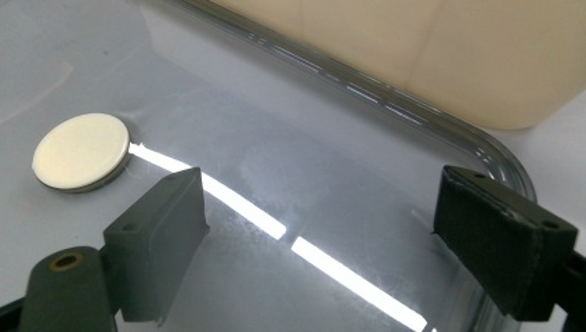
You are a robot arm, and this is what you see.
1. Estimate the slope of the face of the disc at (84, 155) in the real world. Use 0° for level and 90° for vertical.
4°.
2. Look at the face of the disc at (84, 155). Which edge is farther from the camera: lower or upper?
Upper.
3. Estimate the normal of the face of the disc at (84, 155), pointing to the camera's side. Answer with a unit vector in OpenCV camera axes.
x=0.07, y=-0.49, z=-0.87
